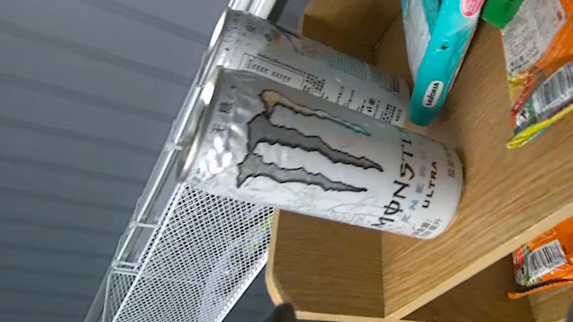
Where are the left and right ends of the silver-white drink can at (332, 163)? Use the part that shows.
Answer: (191, 119) and (459, 201)
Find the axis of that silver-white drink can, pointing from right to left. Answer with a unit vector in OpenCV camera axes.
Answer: (-0.92, -0.29, -0.26)
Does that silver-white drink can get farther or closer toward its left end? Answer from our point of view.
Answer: closer
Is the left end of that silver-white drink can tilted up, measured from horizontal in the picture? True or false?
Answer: true
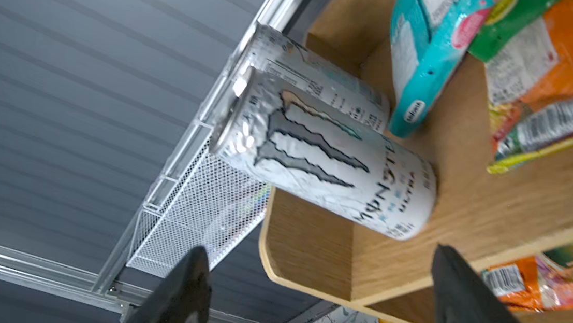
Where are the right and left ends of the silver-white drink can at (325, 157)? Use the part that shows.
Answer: (431, 210) and (225, 106)
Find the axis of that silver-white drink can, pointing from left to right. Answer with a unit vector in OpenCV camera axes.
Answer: (0.87, 0.39, 0.32)
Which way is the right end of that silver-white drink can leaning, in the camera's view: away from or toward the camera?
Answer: away
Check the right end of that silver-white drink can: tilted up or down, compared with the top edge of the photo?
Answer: down
